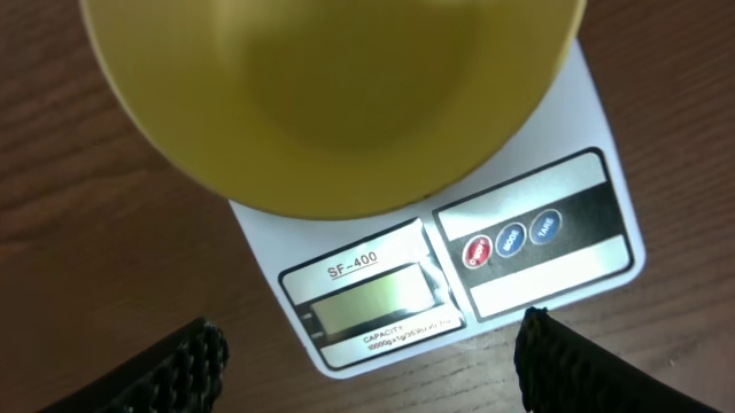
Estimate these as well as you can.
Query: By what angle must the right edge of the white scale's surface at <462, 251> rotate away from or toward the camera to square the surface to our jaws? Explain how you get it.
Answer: Normal (right, down, forward): (-0.07, 0.25, -0.97)
Line between the fingertips: (1.00, 0.01, -0.01)
Result: Turn it 4° away from the camera
